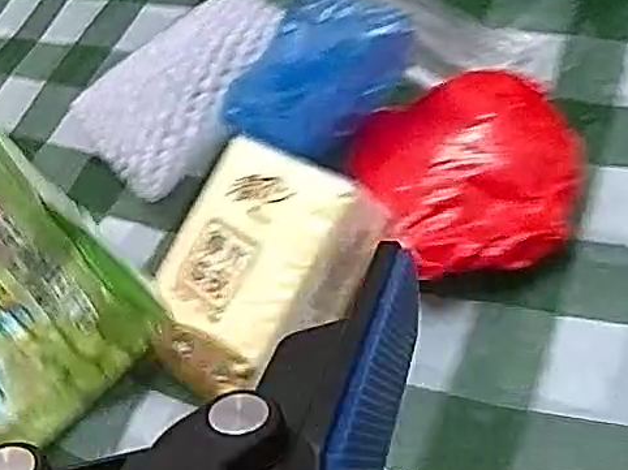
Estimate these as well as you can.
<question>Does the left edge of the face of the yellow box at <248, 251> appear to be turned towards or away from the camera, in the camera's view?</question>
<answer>Away.</answer>
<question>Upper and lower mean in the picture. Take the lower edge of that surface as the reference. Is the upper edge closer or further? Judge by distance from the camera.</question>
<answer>Further.</answer>
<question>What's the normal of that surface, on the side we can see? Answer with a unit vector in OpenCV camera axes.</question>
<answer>(-0.47, -0.39, -0.79)</answer>
